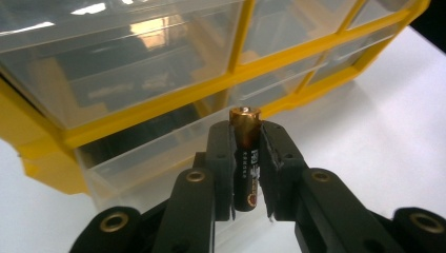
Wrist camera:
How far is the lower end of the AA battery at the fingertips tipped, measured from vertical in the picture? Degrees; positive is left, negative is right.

1

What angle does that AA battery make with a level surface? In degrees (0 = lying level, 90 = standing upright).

44°

